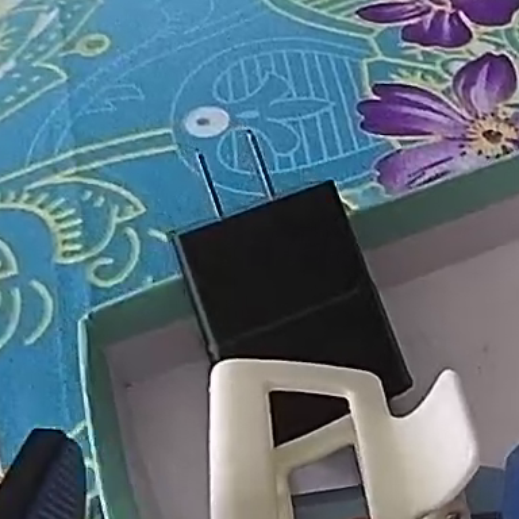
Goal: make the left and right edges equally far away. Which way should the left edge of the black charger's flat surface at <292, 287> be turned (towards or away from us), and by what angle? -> Turn it away from us by 10 degrees.
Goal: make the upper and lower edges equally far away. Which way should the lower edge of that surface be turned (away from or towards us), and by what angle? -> Turn it towards us by 2 degrees.
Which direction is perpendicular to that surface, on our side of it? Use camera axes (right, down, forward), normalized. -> [0.13, 0.00, -0.99]
